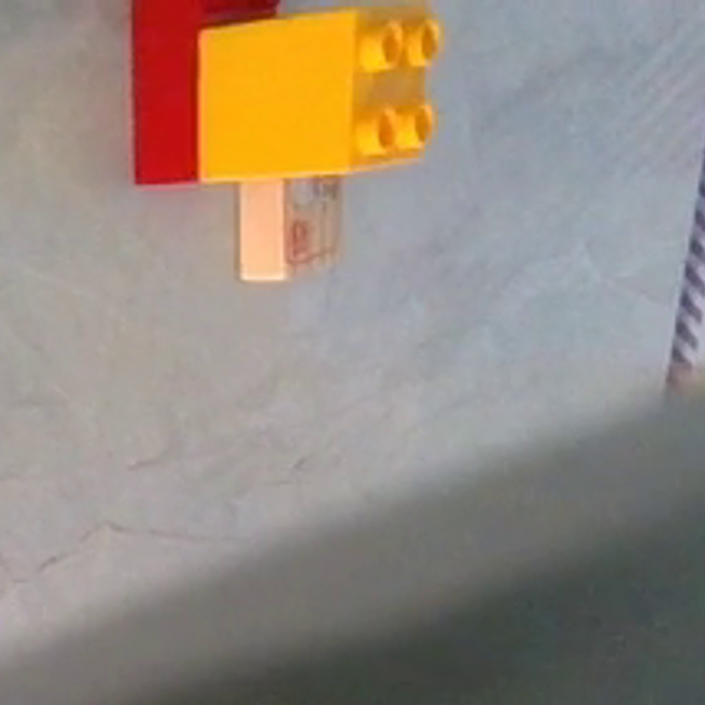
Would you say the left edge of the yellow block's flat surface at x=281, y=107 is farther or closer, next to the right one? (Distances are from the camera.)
farther
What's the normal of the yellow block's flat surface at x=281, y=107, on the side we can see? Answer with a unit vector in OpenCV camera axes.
x=-0.50, y=0.18, z=-0.85
